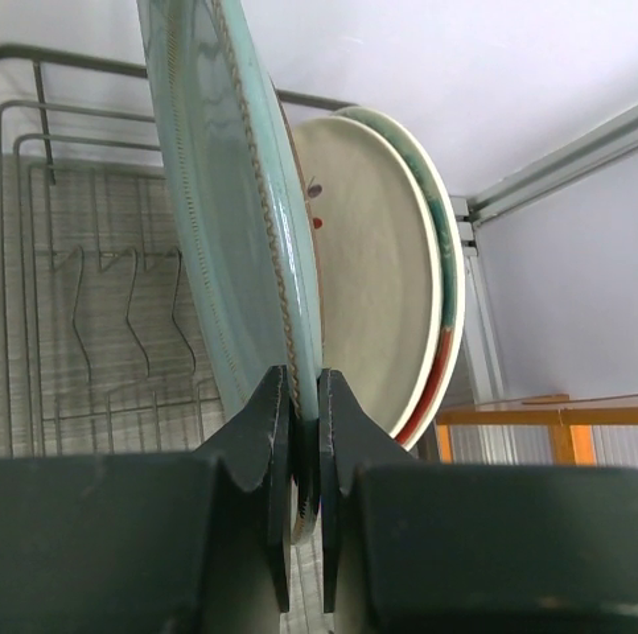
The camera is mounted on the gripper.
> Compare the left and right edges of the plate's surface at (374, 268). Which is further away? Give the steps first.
Normal (right, down, forward): (-0.81, 0.02, -0.59)
Result: The left edge.
